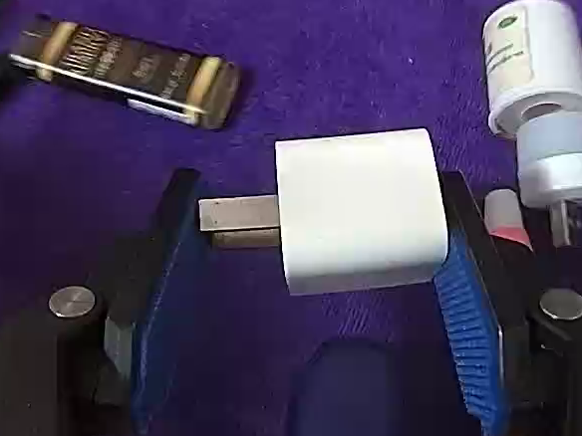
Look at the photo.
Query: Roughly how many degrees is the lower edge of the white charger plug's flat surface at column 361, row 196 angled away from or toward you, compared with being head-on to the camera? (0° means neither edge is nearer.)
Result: Toward by 16 degrees
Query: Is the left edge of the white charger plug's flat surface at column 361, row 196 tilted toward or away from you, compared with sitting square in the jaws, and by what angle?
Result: Away by 3 degrees
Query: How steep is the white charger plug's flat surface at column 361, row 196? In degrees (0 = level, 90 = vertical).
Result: 4 degrees
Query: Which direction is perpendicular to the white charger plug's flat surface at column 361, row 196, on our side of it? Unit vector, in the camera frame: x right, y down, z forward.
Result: (-0.09, -0.25, -0.96)
